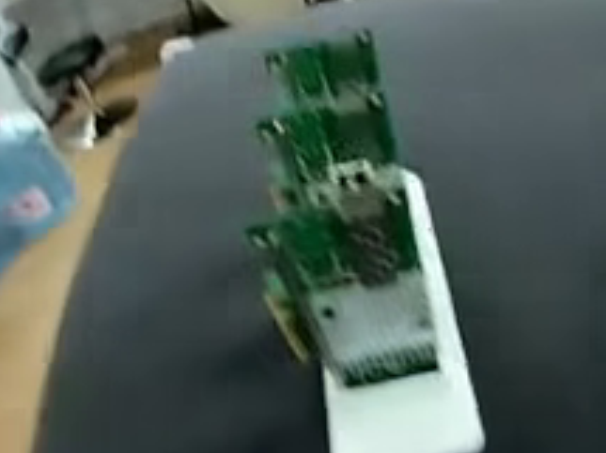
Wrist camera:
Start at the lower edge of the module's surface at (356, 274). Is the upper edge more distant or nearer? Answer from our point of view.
nearer

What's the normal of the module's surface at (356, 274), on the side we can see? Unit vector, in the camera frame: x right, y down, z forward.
[0.01, 0.63, -0.78]

